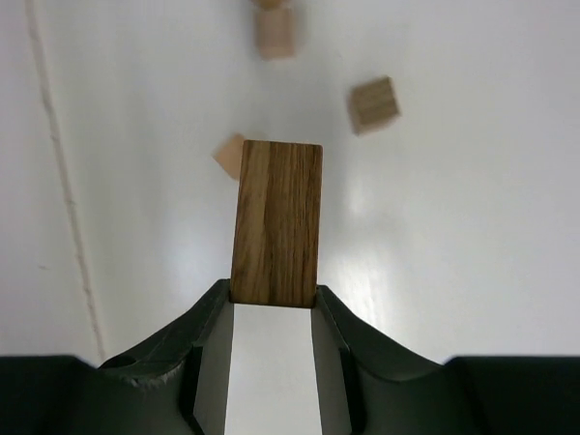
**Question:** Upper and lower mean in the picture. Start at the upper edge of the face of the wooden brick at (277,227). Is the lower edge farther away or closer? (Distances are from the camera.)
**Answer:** Closer

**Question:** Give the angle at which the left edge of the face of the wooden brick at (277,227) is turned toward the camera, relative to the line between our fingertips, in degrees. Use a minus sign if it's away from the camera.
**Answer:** 2

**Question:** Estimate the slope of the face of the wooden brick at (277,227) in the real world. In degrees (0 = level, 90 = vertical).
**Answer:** 21 degrees

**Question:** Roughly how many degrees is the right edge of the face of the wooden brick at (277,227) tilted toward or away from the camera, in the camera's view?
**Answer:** 2 degrees away

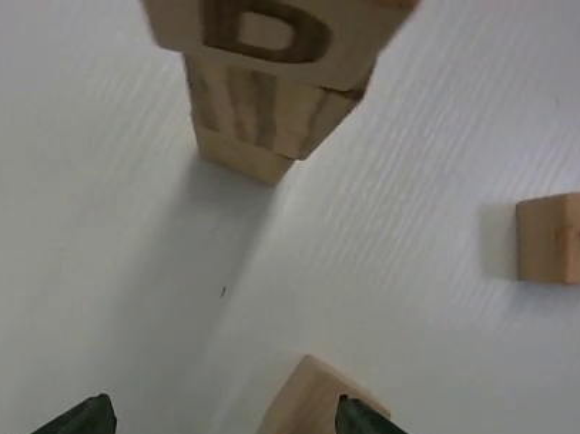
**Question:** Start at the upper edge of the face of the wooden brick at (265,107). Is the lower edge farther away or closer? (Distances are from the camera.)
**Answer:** Farther away

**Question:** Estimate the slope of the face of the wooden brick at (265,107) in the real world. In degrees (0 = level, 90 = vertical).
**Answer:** 89 degrees

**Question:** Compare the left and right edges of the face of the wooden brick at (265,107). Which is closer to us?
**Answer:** Right

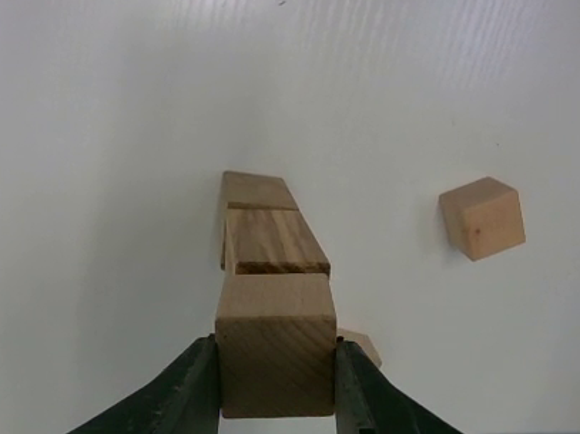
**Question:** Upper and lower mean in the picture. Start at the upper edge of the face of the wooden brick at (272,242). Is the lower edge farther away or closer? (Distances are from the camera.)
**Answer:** Closer

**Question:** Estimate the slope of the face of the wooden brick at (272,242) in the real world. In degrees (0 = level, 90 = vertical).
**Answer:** 90 degrees

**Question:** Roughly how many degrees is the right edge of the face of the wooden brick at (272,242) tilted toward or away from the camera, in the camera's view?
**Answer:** 4 degrees away

